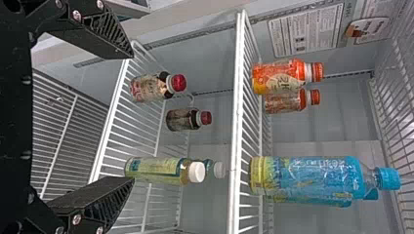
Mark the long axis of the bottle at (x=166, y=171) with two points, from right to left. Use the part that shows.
(x=205, y=173) and (x=124, y=169)
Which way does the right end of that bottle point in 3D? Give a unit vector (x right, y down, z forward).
(0.92, -0.05, -0.38)
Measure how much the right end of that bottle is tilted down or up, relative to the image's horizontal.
3° down
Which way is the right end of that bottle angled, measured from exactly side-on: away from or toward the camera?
toward
